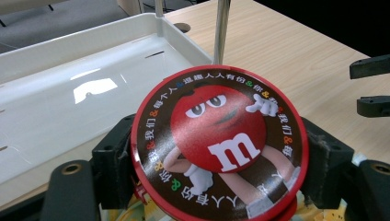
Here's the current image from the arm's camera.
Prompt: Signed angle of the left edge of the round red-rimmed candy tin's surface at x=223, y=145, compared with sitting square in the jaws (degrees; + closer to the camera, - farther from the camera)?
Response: 0

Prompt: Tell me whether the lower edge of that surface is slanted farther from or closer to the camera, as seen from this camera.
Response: closer

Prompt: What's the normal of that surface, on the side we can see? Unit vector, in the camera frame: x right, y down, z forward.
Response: (0.00, -0.52, -0.85)

